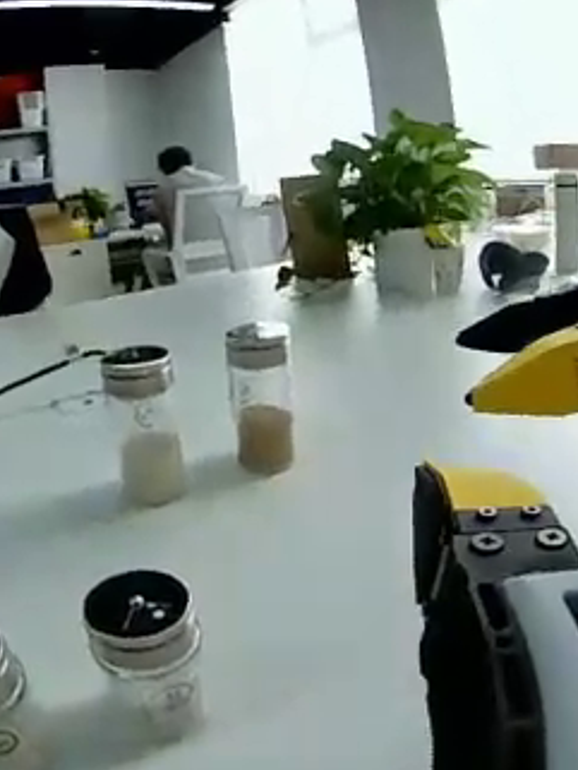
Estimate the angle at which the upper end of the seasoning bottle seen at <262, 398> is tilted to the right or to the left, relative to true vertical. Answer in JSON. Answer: {"direction": "none", "degrees": 0}
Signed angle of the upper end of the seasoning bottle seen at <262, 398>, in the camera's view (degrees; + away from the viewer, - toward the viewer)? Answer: -26
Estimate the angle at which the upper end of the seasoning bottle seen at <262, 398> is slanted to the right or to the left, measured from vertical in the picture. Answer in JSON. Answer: {"direction": "left", "degrees": 3}
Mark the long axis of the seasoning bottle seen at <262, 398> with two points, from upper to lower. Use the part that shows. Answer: <257, 321> and <266, 474>
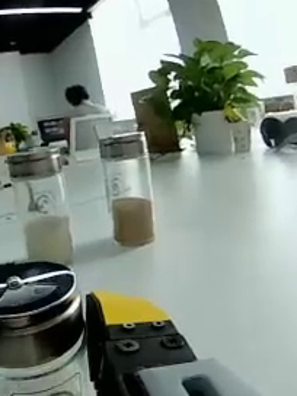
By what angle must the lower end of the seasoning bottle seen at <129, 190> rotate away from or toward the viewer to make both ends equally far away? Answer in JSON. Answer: {"turn": "toward", "degrees": 14}
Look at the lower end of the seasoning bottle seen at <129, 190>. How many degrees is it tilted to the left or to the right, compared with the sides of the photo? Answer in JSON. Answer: {"direction": "right", "degrees": 8}
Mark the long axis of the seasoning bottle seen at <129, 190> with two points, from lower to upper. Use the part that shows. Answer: <136, 246> and <119, 134>
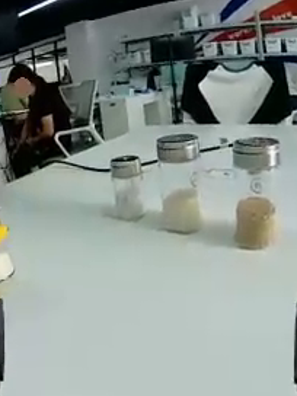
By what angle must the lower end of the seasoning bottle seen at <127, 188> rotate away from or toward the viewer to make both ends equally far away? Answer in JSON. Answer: {"turn": "toward", "degrees": 19}
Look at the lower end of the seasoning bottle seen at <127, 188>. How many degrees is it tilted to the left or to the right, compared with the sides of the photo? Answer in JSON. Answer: {"direction": "right", "degrees": 5}
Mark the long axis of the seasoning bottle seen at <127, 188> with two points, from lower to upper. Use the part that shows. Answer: <130, 220> and <124, 155>
